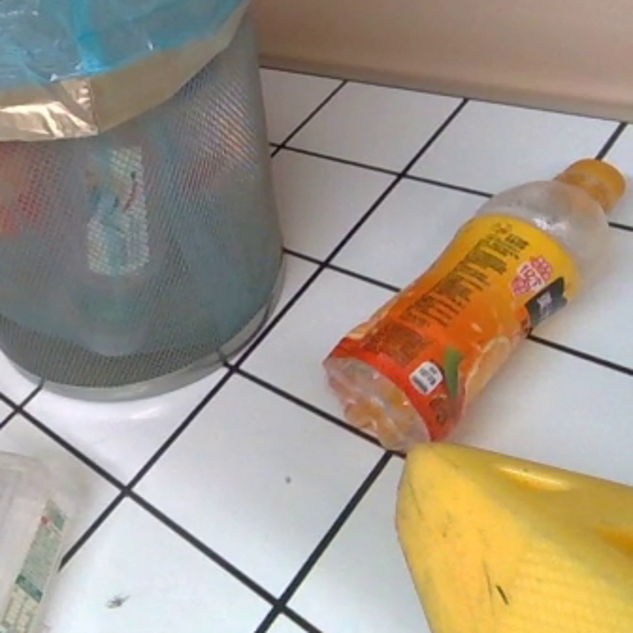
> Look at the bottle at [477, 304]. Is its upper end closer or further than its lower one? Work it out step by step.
Ends: upper [603, 162]; lower [363, 433]
Axis, lower to upper (right, down, forward): x=0.60, y=-0.64, z=0.47
Result: Further
